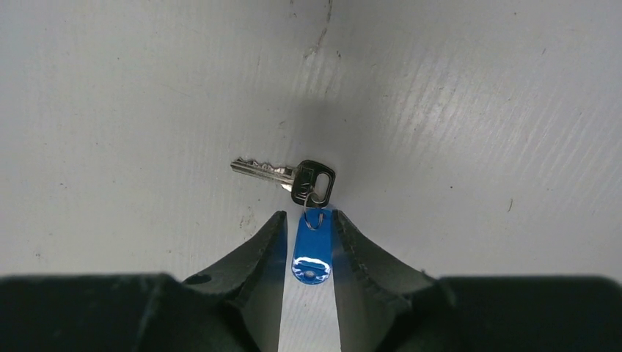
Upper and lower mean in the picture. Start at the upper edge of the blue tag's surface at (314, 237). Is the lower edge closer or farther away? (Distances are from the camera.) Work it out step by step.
Normal (right, down, forward): [0.02, -0.77, -0.64]
Result: Closer

